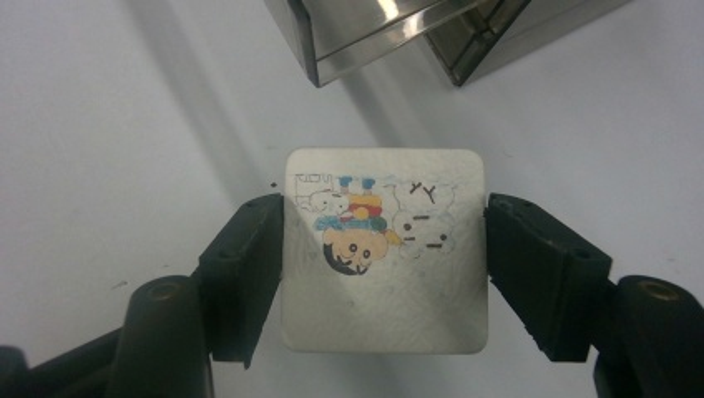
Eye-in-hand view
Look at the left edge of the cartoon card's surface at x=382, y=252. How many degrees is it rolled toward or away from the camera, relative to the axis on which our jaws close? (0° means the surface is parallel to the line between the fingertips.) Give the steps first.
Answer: Normal (right, down, forward): x=-0.01, y=-0.11, z=-0.99
Line between the fingertips: x=1.00, y=0.01, z=0.01
Result: 1 deg away
